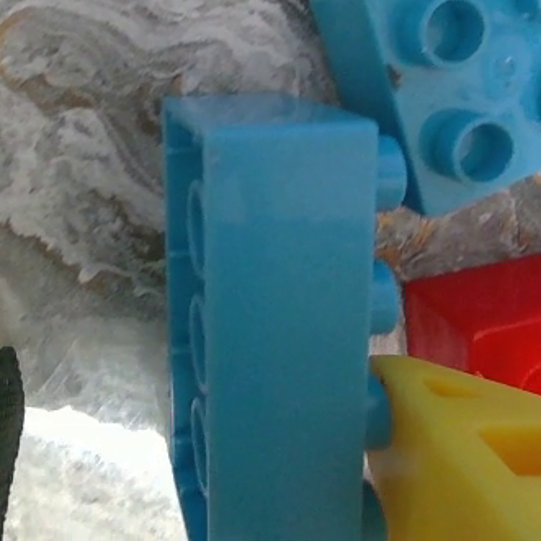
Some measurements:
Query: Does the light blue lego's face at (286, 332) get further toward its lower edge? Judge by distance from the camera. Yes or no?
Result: yes
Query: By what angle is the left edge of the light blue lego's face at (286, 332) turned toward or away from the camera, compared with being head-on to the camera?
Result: toward by 15°
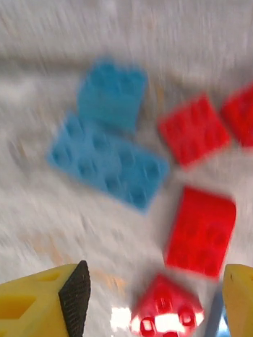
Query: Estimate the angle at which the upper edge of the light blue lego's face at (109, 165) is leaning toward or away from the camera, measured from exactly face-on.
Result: away by 2°
